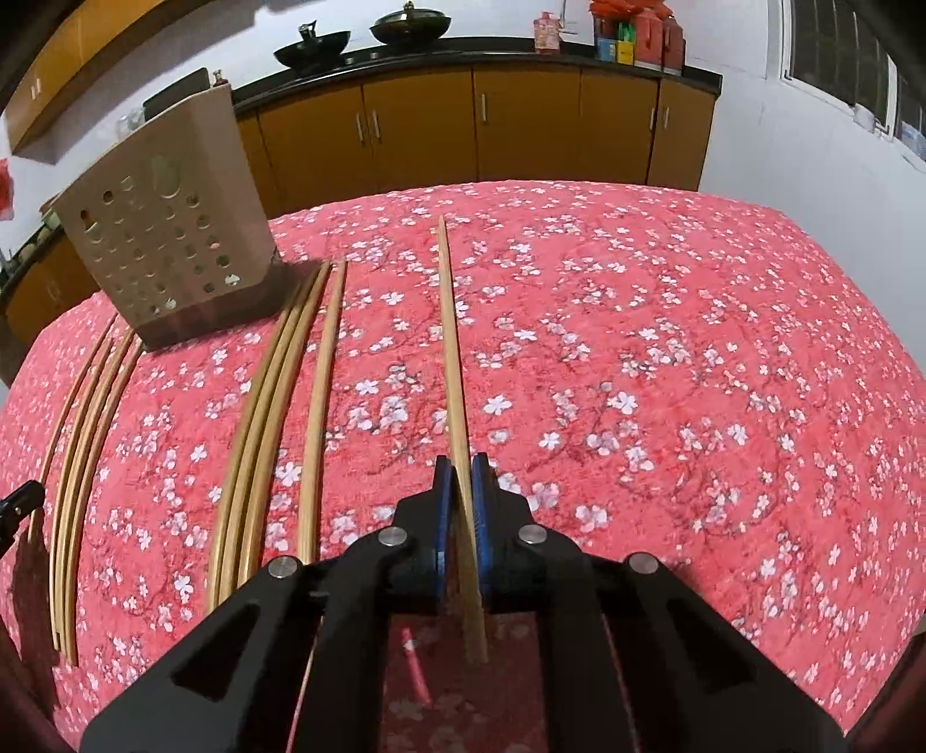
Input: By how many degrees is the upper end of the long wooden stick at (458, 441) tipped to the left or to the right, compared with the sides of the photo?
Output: 5 deg to the left
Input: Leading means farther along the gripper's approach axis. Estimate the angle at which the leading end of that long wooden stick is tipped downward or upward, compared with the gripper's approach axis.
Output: 35 deg upward
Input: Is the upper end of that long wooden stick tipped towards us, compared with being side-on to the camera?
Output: no
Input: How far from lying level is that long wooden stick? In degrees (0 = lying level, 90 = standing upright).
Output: 1 deg
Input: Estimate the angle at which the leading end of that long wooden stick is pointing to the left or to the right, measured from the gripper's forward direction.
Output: 5 deg to the left
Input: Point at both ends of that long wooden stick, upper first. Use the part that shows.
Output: (441, 215) and (477, 663)
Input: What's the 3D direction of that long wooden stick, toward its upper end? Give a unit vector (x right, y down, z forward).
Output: (-0.08, -0.77, 0.64)
